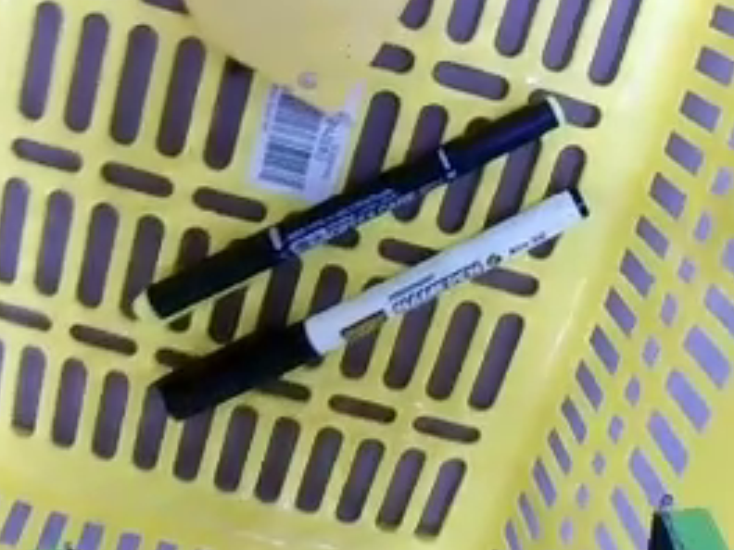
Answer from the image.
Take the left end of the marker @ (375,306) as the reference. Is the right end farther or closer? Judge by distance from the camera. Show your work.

Ends: right (584,205); left (165,404)
Axis, left to right (right, down, forward): [0.89, -0.43, -0.15]
Result: closer

